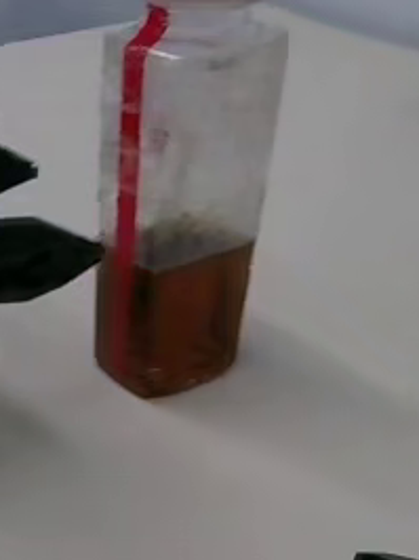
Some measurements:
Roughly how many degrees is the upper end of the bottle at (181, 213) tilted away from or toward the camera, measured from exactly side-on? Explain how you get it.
Ends: upper (200, 0); lower (164, 398)
Axis, lower to upper (right, down, forward): x=0.08, y=-0.92, z=-0.39
Result: Toward by 20 degrees
